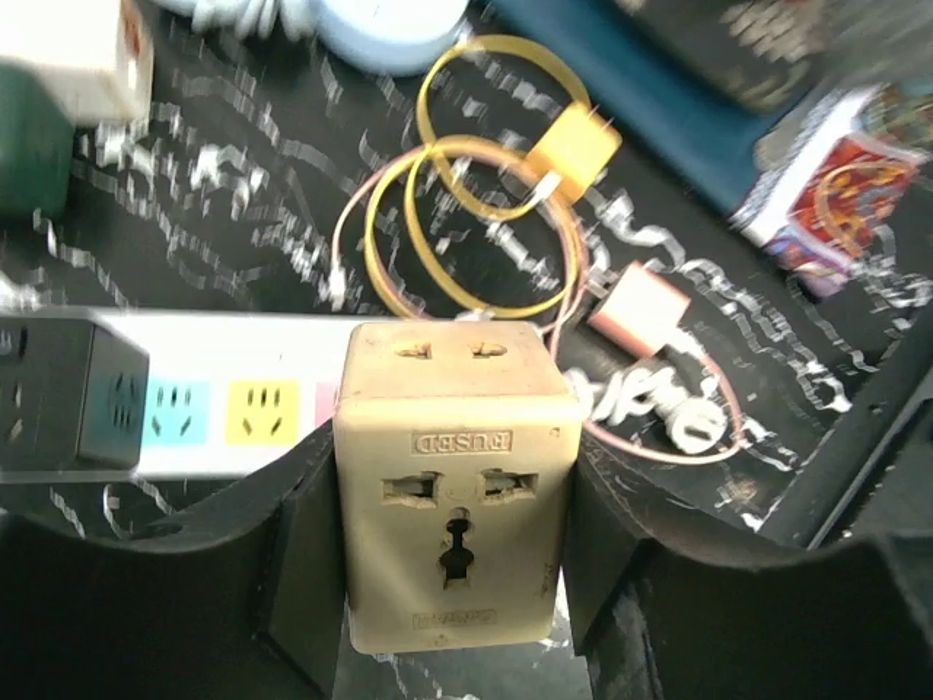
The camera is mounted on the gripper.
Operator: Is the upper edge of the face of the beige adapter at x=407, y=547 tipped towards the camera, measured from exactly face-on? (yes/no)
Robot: yes
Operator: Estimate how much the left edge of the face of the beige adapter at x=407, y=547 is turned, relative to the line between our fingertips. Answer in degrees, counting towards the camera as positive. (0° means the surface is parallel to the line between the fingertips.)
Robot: 7
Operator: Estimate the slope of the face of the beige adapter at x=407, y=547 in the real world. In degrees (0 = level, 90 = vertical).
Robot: 38°
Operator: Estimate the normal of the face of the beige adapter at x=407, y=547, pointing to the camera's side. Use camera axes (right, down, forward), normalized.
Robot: [0.12, 0.39, -0.91]
